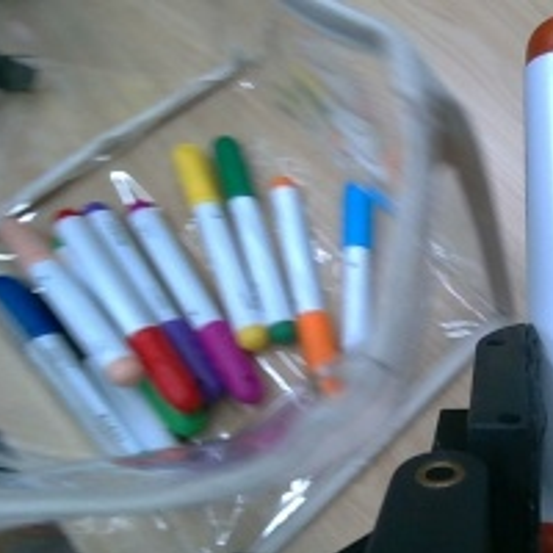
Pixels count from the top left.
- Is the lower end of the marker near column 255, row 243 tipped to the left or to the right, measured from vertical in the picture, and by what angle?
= right by 18°
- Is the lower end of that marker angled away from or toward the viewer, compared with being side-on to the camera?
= toward
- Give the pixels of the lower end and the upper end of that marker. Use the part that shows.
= column 287, row 342 and column 221, row 137
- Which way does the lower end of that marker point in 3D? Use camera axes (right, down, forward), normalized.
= (0.25, 0.84, -0.49)
